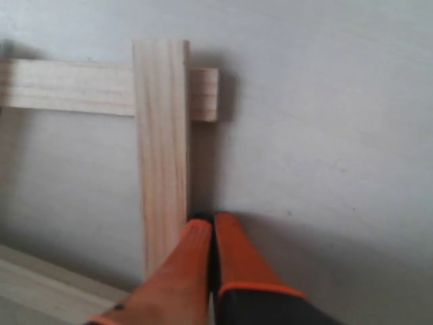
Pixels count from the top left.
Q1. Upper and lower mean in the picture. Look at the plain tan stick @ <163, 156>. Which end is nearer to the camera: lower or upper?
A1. The upper end.

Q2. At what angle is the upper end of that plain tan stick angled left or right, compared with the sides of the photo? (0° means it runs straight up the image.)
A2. 0°.

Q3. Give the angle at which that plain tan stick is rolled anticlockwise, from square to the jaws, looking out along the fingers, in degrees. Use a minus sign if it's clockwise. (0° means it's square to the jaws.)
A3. -1

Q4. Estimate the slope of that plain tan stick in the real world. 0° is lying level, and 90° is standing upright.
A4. 5°.

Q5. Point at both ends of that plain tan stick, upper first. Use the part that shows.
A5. <163, 39> and <162, 274>

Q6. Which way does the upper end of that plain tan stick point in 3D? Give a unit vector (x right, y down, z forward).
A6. x=0.04, y=-0.97, z=-0.26

